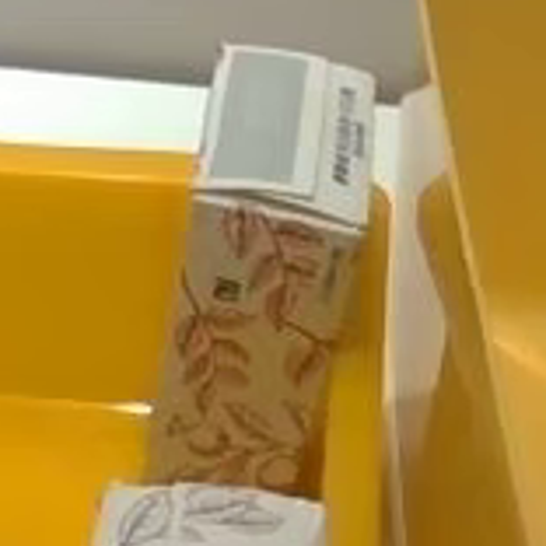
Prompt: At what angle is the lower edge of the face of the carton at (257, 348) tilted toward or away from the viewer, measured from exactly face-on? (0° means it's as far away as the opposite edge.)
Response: 36° away

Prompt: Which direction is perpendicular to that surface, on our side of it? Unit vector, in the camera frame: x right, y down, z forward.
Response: (-0.09, 0.55, -0.83)

